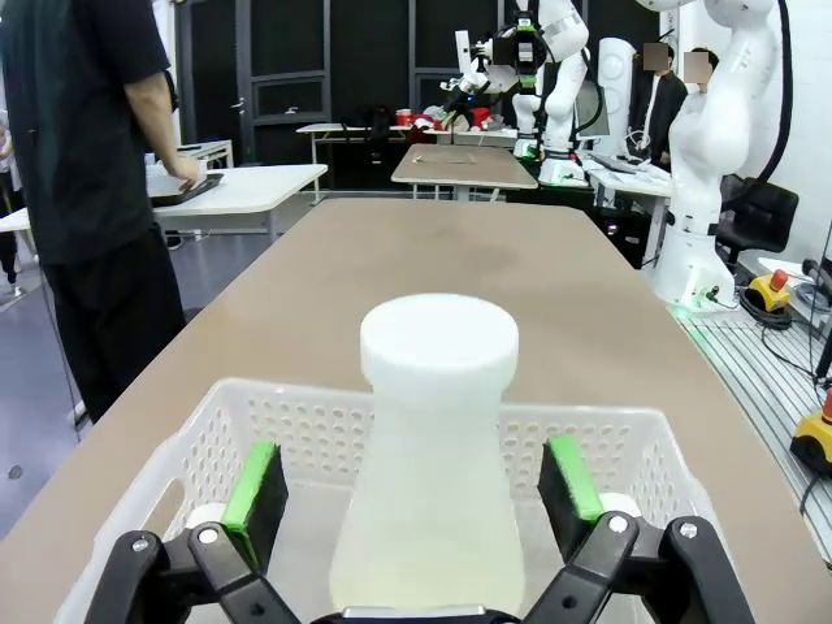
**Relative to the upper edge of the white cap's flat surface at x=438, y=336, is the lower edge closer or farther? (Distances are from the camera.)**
Closer

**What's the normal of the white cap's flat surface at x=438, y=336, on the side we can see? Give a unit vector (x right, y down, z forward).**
x=-0.01, y=-0.89, z=-0.45

